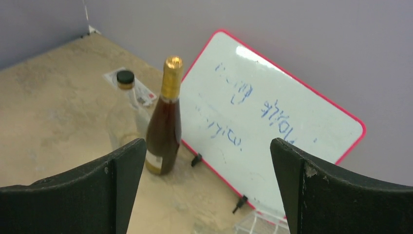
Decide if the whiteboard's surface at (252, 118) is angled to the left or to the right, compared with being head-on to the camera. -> To the left.
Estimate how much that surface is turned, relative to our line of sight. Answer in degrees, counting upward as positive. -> 2
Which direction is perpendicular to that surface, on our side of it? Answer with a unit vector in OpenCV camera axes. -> [-0.40, -0.04, -0.92]
